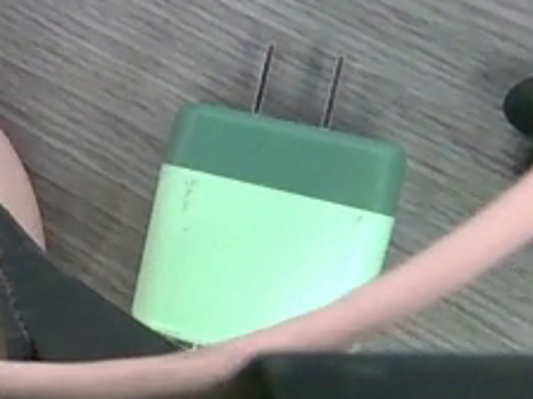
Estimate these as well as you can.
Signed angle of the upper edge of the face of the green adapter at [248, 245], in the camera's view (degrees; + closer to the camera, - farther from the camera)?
3
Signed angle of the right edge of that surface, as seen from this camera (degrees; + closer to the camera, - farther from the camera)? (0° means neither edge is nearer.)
1
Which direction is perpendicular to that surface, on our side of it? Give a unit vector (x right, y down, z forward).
x=-0.01, y=0.00, z=-1.00
